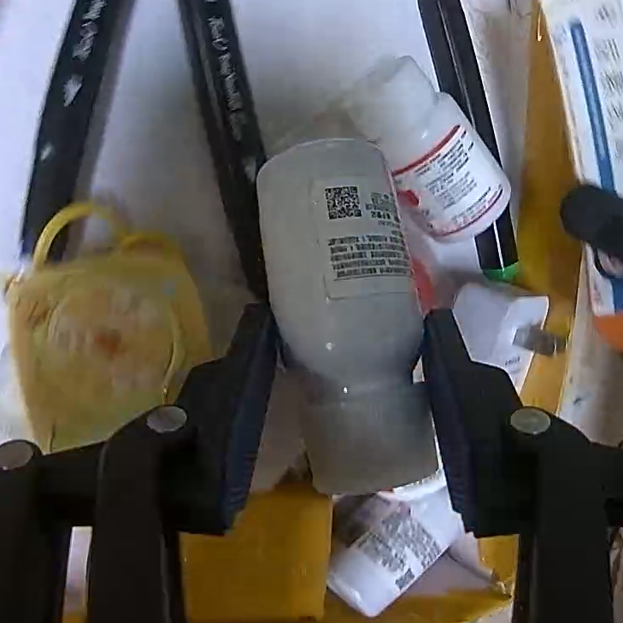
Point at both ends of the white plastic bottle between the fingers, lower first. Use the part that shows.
column 373, row 492 and column 319, row 140
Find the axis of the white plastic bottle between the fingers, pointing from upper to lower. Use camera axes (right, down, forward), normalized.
(0.14, 0.99, 0.01)
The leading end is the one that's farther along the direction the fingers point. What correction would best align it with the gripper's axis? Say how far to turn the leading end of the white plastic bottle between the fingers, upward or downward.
turn it 61 degrees downward
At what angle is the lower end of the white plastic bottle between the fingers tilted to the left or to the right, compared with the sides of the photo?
9 degrees to the right
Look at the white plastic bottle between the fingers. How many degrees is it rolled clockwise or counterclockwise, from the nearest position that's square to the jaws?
10 degrees counterclockwise
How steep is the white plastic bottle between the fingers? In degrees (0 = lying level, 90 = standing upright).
9 degrees
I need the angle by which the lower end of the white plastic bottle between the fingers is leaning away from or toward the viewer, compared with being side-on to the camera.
2 degrees away from the viewer
